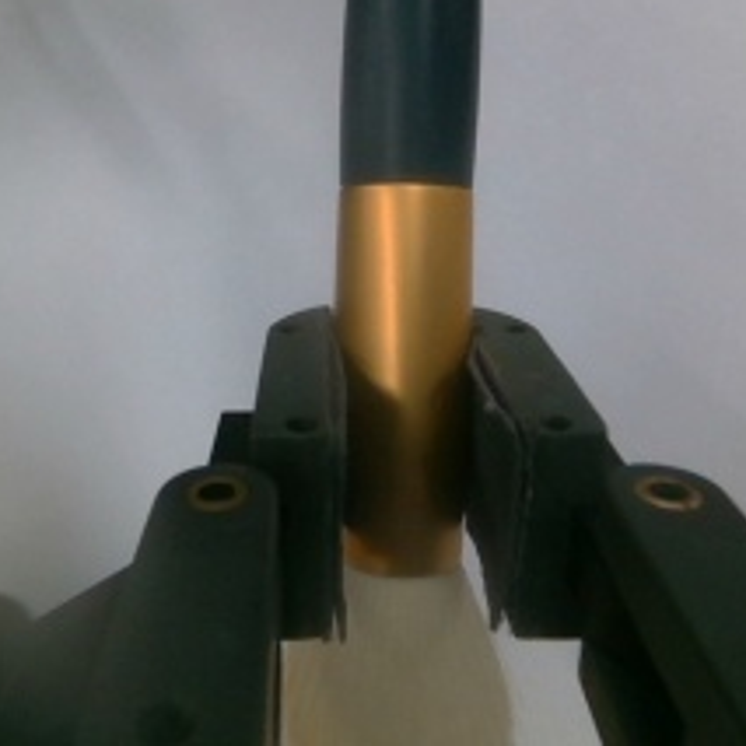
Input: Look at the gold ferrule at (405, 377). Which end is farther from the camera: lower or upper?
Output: The lower end.
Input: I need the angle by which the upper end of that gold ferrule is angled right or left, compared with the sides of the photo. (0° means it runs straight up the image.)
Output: 1° left.
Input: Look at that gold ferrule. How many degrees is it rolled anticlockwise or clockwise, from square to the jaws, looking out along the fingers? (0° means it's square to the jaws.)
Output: 3° anticlockwise.
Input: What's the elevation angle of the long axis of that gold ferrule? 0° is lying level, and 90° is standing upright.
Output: 49°.
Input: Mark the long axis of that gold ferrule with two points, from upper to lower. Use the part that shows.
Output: (402, 184) and (407, 576)
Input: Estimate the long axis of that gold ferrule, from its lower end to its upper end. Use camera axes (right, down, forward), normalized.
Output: [-0.02, -0.93, -0.36]
